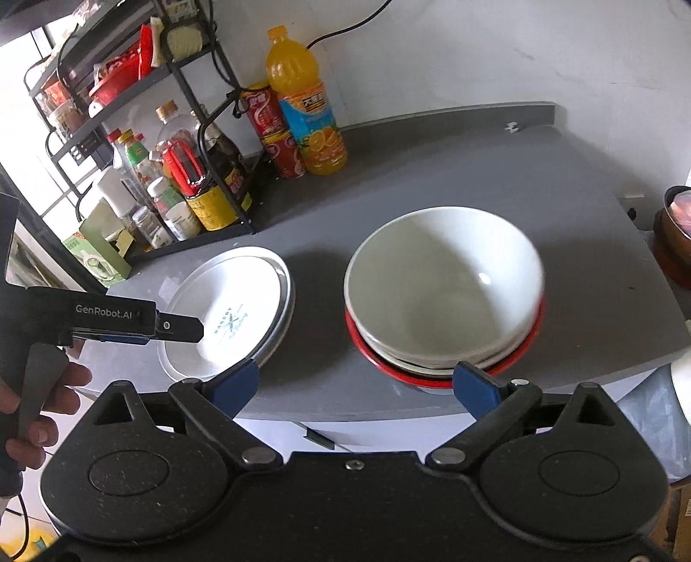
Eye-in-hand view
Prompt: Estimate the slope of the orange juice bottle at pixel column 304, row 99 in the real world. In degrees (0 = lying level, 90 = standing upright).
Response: 85 deg

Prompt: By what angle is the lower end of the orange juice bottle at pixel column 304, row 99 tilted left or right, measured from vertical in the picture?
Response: 21 deg right

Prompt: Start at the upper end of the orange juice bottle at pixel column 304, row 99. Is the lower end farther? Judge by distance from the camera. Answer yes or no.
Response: yes

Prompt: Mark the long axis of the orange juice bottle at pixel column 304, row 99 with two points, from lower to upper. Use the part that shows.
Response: column 332, row 172 and column 276, row 27

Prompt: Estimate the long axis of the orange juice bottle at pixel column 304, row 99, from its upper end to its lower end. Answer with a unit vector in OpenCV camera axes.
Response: x=0.30, y=0.66, z=0.69

